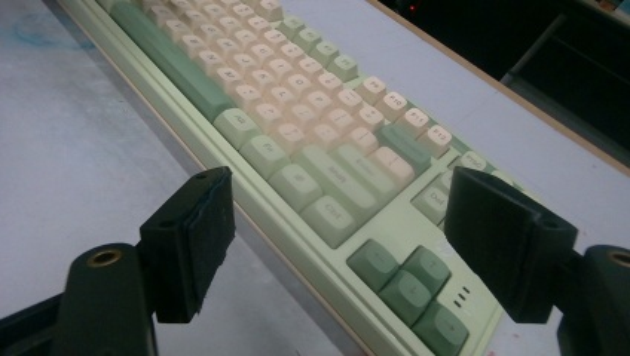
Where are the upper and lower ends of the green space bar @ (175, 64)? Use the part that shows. (115, 3) and (225, 114)
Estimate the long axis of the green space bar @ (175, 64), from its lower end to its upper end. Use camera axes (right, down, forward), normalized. x=-0.68, y=-0.66, z=0.32
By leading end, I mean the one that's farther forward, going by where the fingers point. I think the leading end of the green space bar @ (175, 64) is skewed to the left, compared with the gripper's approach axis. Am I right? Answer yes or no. Yes.
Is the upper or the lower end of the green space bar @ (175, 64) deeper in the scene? Upper.
